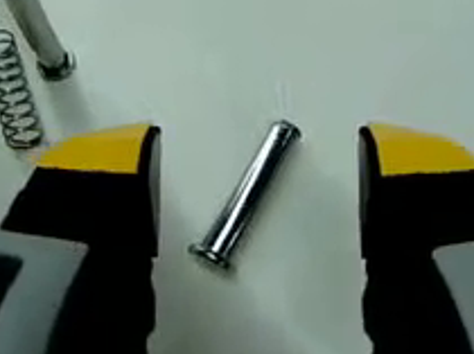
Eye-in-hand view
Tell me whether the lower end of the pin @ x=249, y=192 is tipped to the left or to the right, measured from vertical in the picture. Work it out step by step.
Ends: lower x=207, y=261; upper x=288, y=121
Result: Left
